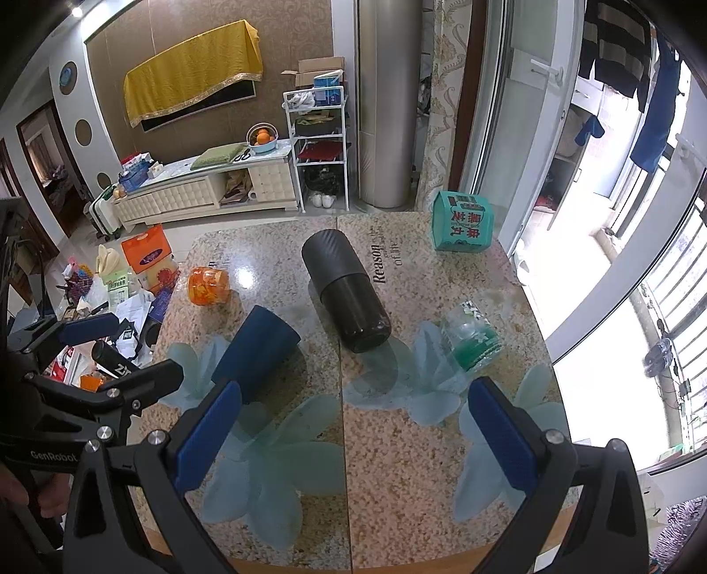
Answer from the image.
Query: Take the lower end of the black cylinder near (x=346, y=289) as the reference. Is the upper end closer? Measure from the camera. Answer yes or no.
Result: no
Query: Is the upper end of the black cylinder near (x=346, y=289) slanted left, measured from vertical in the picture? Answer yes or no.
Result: yes
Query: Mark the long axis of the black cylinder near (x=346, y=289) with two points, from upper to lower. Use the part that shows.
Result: (x=318, y=232) and (x=374, y=347)
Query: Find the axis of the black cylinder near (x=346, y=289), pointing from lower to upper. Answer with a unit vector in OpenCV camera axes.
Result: [-0.40, -0.79, 0.46]
